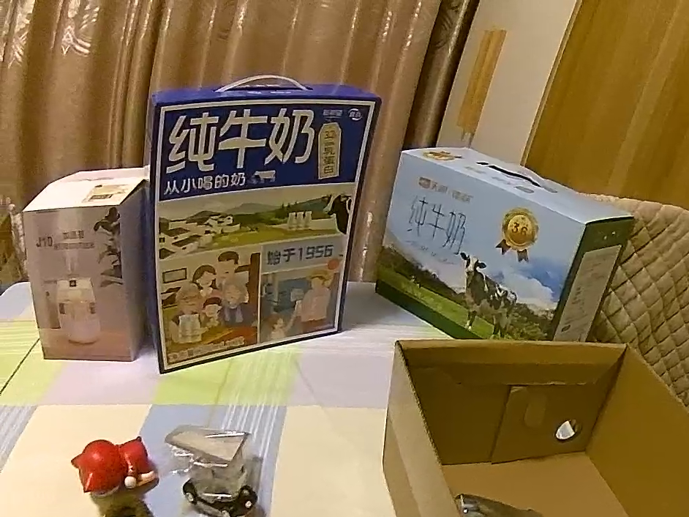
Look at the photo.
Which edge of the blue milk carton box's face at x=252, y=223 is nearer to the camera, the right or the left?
Left.

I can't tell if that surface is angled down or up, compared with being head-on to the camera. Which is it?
Down.

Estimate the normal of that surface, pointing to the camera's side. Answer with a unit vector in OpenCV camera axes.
x=0.39, y=0.38, z=-0.84

